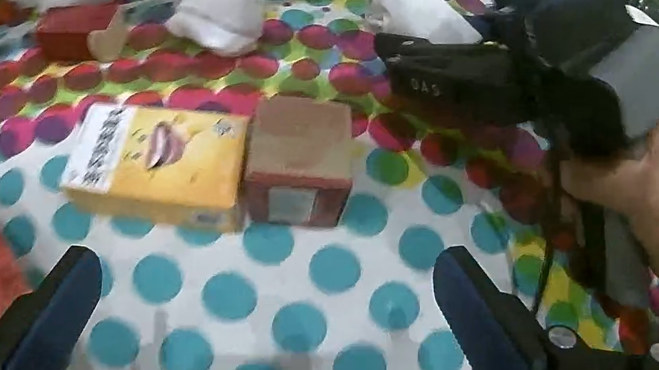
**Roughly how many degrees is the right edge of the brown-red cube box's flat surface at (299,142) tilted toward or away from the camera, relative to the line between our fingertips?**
1° away

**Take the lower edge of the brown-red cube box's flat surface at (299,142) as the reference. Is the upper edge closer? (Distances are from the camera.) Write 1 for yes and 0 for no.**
0

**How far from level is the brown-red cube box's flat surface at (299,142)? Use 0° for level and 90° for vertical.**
2°

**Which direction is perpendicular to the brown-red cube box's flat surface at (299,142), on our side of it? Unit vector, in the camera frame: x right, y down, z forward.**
[0.16, -0.46, -0.87]

